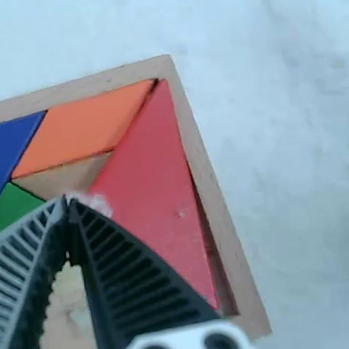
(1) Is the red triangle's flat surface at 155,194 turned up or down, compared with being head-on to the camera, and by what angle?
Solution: 3 deg up
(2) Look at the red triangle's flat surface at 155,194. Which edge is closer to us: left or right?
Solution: The left edge
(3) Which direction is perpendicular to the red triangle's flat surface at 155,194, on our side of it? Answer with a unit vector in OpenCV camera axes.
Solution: (0.25, -0.09, -0.96)
